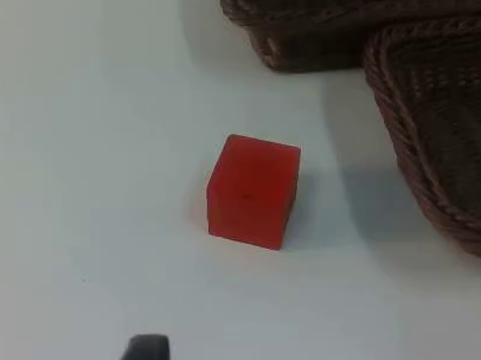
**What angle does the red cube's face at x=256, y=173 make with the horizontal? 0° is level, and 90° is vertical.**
1°

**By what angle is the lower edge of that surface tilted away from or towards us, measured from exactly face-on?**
40° towards

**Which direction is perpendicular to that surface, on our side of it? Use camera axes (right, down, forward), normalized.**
x=-0.01, y=-0.63, z=-0.78

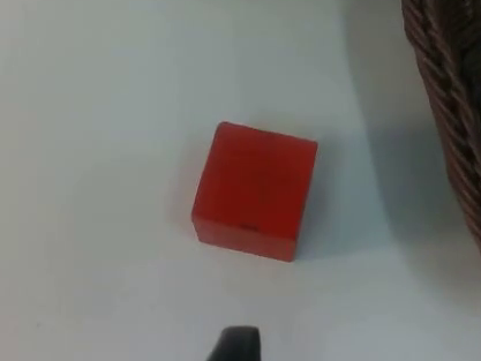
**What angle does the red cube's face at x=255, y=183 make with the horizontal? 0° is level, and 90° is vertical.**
1°

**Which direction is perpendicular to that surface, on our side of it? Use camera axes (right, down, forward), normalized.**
x=-0.05, y=-0.33, z=-0.94

